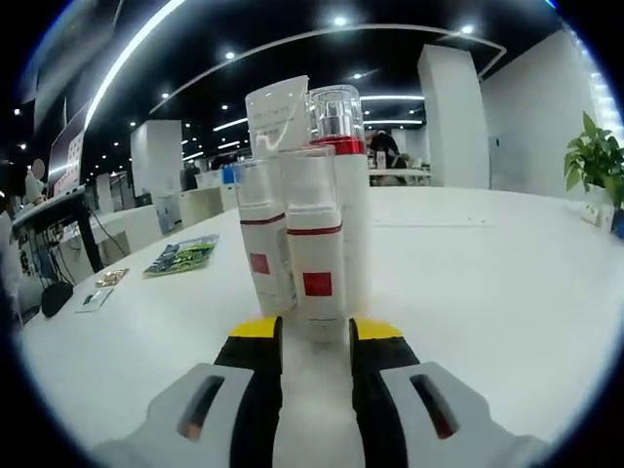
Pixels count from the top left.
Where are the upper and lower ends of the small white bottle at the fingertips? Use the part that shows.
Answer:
(307, 147) and (326, 342)
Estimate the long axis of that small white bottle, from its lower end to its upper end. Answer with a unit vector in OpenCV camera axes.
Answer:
[-0.10, -0.97, -0.22]
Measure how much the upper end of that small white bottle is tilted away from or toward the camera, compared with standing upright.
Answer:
7° away
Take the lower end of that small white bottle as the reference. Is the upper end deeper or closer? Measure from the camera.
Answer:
Closer
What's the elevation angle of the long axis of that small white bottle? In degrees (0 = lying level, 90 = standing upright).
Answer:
83°
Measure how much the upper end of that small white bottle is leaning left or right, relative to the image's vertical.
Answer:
6° left
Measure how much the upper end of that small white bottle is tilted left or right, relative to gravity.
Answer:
1° left
